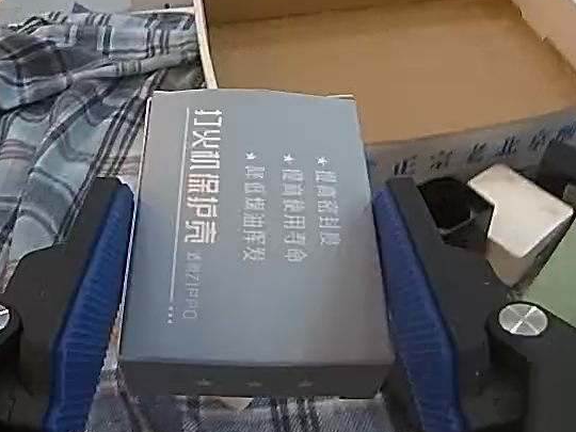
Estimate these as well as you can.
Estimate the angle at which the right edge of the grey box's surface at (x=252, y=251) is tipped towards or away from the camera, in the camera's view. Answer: away by 2 degrees
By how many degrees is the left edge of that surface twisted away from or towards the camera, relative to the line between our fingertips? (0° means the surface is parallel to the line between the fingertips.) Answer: towards by 1 degree
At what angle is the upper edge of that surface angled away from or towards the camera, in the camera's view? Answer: away by 33 degrees
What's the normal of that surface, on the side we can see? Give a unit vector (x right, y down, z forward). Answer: x=0.07, y=-0.58, z=-0.81
